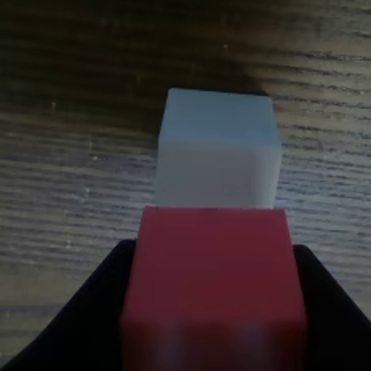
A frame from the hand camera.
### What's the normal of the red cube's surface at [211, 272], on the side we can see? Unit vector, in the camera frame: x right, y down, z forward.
(0.01, -0.81, -0.59)

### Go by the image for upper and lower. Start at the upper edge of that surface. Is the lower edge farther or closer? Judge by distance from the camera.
closer

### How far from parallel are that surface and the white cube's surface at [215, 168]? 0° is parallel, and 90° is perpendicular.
83°

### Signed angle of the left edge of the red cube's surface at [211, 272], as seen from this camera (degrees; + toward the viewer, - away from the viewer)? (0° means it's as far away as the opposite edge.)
3

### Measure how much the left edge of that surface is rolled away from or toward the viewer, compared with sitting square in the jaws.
2° toward

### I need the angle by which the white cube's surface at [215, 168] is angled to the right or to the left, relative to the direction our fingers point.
4° right

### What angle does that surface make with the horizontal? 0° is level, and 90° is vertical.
5°

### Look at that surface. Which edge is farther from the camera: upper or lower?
lower

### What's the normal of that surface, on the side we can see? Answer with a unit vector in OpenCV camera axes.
(-0.04, 0.48, -0.88)

